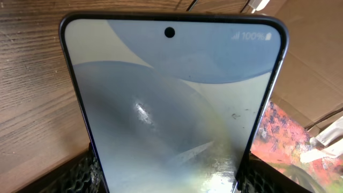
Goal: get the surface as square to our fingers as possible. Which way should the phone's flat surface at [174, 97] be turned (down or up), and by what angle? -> Turn it 4° up
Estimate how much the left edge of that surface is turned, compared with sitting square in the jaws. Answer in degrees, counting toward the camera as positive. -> 0
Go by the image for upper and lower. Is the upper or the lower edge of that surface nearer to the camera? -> Upper
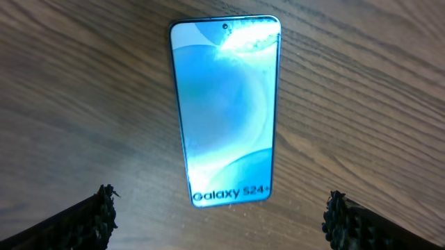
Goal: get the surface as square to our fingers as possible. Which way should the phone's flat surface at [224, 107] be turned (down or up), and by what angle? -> Turn it 3° down
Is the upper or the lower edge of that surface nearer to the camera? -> Upper
